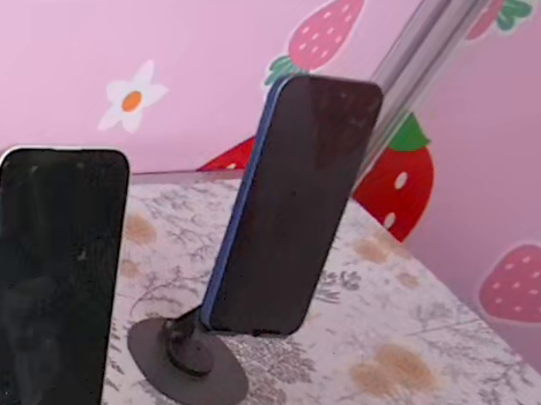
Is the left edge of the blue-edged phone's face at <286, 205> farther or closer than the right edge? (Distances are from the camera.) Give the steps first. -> Normal (right, down, forward): (0.58, 0.26, -0.77)
Result: Closer
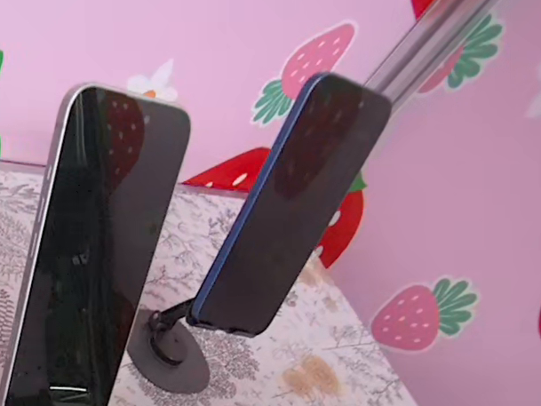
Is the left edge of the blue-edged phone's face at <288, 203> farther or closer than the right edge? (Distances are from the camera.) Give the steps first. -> Normal (right, down, forward): (0.61, 0.32, -0.72)
Result: Closer
